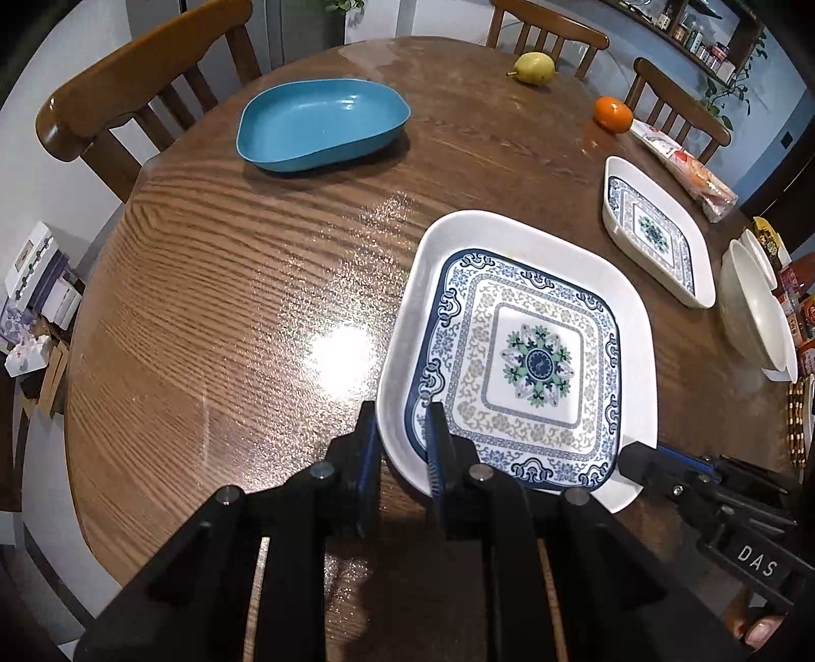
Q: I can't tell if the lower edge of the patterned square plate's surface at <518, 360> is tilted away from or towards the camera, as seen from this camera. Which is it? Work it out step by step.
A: Normal (right, down, forward): (0.11, -0.39, -0.91)
Result: towards
